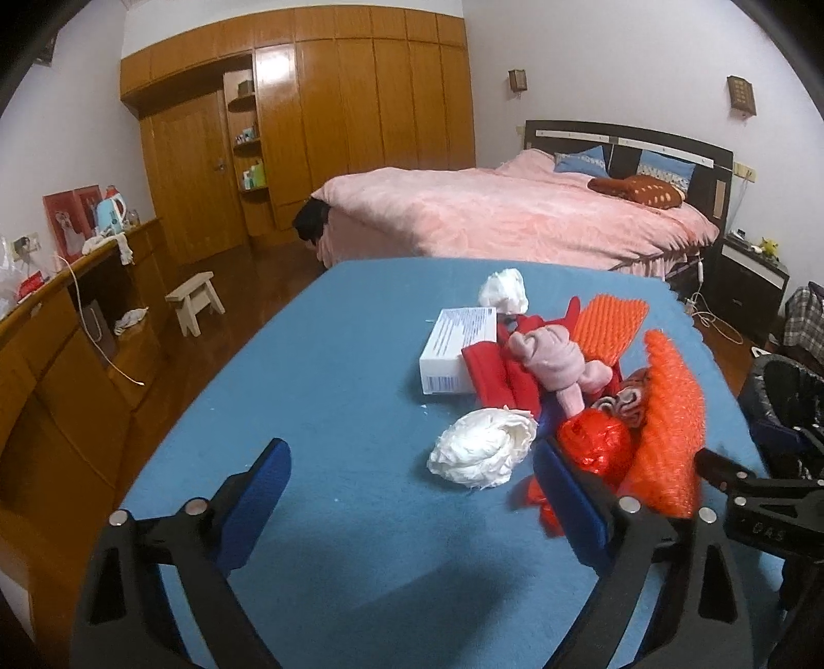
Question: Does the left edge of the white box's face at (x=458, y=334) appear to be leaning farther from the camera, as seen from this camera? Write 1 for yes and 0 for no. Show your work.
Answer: Normal (right, down, forward): x=-0.17, y=-0.90, z=-0.41
Result: 1

